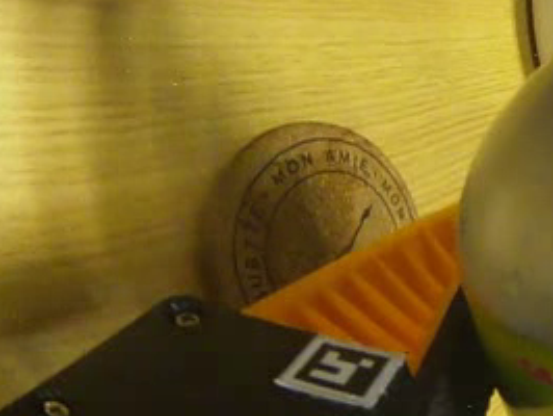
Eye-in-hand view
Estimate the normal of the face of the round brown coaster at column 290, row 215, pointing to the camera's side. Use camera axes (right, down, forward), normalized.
(0.64, 0.01, -0.77)
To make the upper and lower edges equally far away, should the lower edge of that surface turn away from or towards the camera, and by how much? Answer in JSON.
{"turn": "towards", "degrees": 1}
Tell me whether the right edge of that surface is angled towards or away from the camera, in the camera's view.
Away
